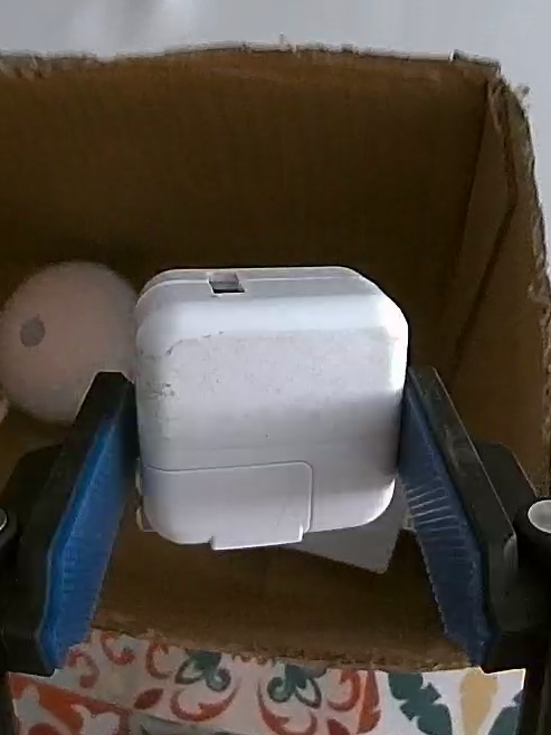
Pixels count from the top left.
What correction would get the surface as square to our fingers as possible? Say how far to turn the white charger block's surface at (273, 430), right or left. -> Turn it left by 10 deg.
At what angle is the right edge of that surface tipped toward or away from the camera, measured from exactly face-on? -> Away from the camera by 12 deg.
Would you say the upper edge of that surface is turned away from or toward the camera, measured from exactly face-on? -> Toward the camera.
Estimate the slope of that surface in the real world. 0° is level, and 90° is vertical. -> 45 deg.
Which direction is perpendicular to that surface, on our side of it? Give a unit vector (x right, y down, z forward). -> (0.19, 0.41, -0.89)
